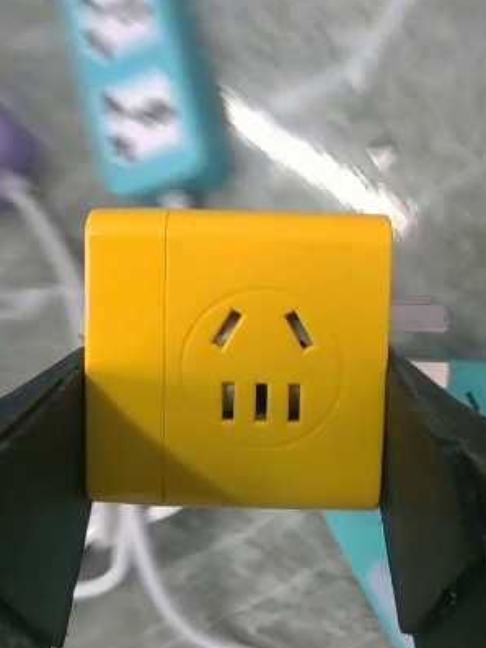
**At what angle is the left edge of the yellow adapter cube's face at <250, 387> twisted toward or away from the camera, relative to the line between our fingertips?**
1° toward.

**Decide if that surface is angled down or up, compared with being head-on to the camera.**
Down.

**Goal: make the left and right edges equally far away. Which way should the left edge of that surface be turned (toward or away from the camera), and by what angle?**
Turn it 1° toward the camera.

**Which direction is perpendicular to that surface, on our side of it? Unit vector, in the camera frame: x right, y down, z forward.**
(-0.03, 0.08, -1.00)

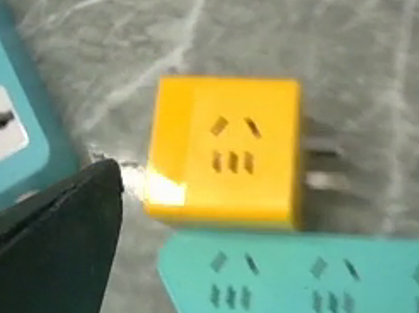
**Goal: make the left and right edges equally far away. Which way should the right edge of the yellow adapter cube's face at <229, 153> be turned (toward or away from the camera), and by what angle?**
Turn it 10° away from the camera.

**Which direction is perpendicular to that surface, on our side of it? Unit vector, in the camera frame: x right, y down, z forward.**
(-0.20, -0.19, -0.96)

